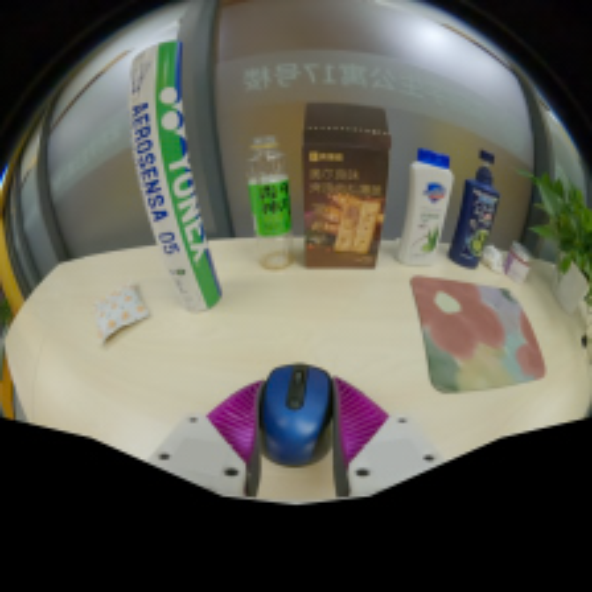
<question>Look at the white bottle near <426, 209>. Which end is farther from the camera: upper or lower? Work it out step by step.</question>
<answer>Ends: lower <412, 266>; upper <434, 152>
Axis, upper to lower (right, down, forward): x=0.03, y=0.76, z=0.64
Result: The lower end</answer>
